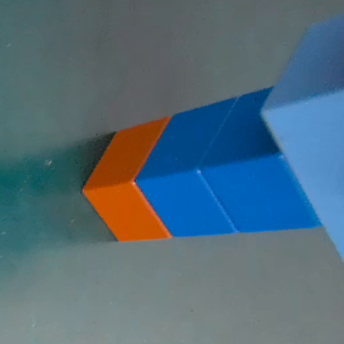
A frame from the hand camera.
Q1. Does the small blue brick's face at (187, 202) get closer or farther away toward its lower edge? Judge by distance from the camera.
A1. Farther away

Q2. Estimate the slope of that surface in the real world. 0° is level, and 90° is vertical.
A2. 84°

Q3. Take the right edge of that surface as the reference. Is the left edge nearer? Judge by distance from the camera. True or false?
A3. False

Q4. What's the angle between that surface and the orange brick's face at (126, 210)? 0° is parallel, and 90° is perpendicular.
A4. 2°

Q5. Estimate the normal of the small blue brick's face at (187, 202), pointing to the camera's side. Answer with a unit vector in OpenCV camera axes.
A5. [-0.41, 0.63, -0.66]

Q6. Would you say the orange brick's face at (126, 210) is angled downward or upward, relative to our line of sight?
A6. Down

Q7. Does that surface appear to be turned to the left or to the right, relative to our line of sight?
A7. Left

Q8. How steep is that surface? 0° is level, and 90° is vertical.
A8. 86°

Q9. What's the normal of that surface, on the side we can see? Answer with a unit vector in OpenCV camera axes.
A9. [-0.37, 0.65, -0.66]

